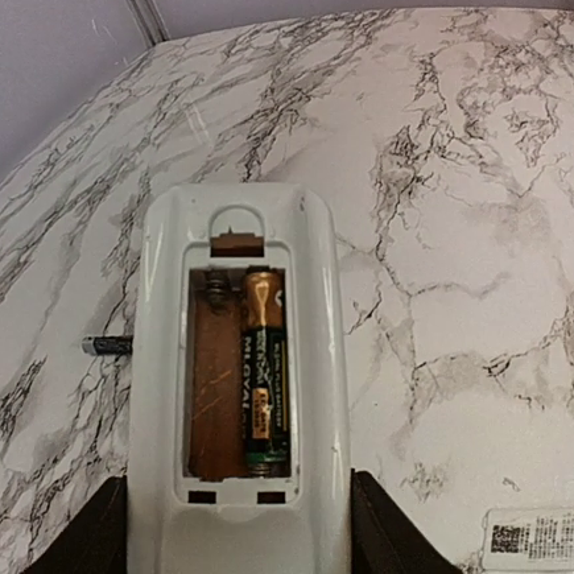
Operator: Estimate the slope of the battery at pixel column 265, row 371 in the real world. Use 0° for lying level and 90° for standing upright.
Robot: 19°
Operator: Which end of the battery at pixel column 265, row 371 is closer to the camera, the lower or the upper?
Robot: lower
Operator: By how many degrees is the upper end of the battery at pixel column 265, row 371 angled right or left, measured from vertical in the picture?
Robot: 1° left
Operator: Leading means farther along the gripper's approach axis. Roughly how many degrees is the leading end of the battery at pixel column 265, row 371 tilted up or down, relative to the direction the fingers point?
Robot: 42° up
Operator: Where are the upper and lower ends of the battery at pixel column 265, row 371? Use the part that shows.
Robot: column 263, row 266 and column 266, row 475
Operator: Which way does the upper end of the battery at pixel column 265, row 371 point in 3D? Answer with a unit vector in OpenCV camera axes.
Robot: (-0.04, -0.93, 0.36)
